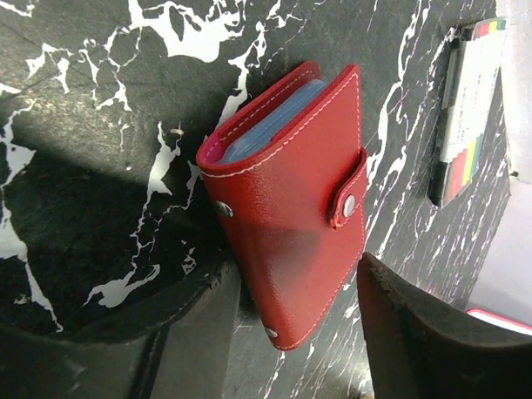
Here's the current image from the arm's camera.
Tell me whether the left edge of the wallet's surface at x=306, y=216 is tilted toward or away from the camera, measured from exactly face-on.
Toward.

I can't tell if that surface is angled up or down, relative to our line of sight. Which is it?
Down.

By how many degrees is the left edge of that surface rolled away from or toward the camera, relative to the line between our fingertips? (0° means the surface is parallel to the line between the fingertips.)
55 deg toward.

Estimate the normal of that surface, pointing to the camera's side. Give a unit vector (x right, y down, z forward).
(0.77, 0.29, -0.57)

